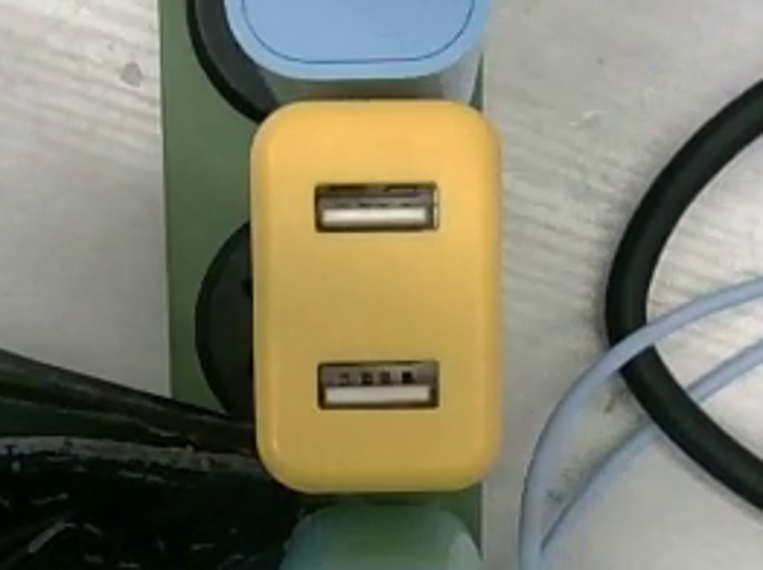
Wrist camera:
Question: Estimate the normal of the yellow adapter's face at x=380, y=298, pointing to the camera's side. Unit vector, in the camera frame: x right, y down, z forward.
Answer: [-0.04, -0.10, -0.99]

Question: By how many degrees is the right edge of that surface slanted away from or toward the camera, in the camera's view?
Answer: toward by 2°

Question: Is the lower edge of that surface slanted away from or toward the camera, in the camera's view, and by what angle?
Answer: toward by 5°

